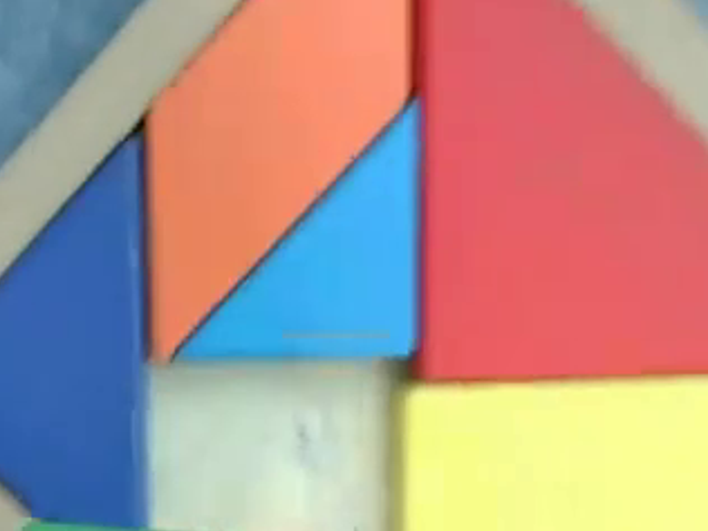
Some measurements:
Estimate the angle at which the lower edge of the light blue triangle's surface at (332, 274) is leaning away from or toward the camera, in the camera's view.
Toward the camera by 2 degrees
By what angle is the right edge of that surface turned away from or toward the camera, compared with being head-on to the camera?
Away from the camera by 6 degrees
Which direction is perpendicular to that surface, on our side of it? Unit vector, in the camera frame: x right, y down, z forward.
x=0.13, y=-0.03, z=-0.99
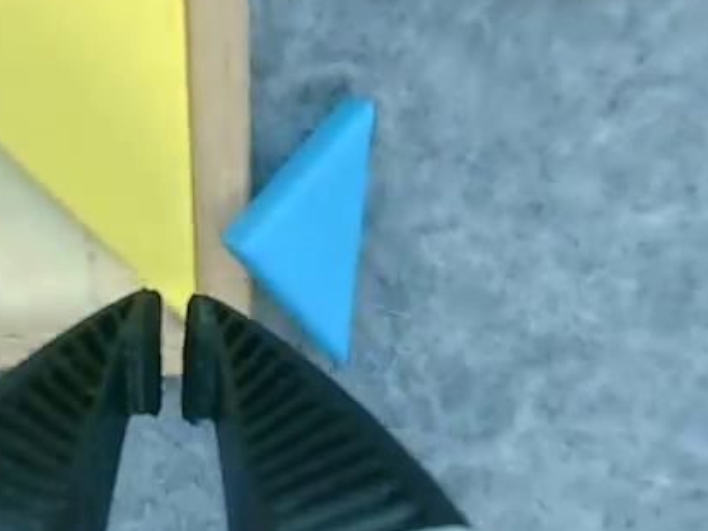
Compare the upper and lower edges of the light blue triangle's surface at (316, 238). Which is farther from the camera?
The lower edge
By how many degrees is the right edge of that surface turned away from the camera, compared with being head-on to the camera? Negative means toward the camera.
29
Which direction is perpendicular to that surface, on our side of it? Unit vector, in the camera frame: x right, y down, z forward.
x=0.51, y=0.24, z=-0.82
